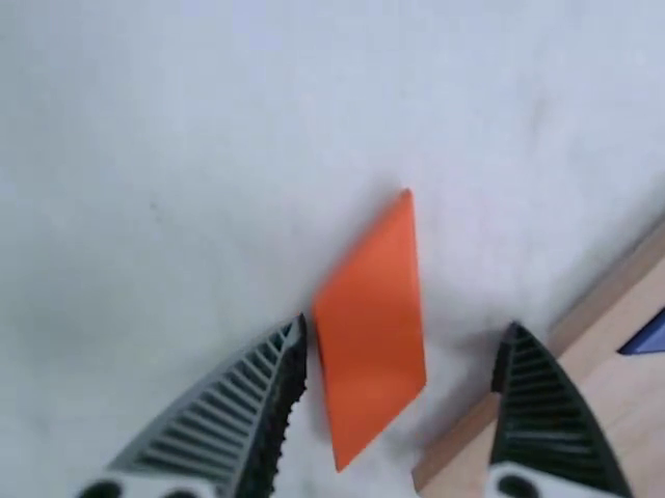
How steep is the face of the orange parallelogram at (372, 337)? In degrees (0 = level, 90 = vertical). 3°
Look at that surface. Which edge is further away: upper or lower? Lower
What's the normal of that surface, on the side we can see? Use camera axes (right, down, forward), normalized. [0.04, 0.28, -0.96]
